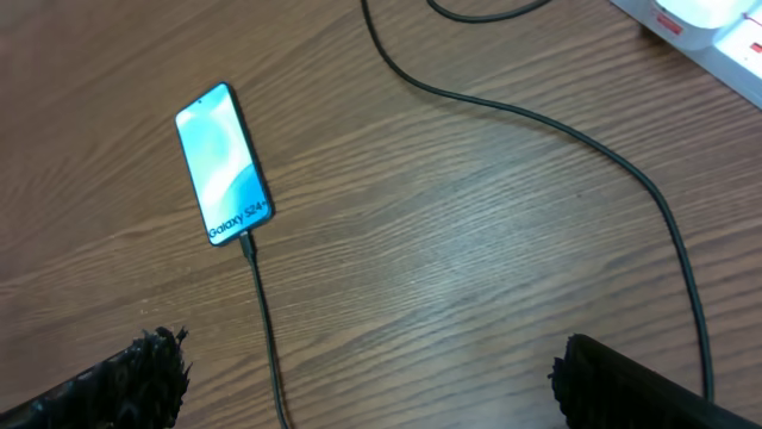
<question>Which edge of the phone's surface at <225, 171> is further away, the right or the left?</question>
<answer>left</answer>
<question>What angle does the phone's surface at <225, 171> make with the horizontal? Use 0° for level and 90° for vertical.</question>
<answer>1 deg</answer>
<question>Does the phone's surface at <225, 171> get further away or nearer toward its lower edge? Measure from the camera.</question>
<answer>nearer</answer>
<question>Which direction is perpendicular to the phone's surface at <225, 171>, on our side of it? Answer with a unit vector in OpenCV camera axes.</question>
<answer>(-0.33, -0.14, -0.94)</answer>
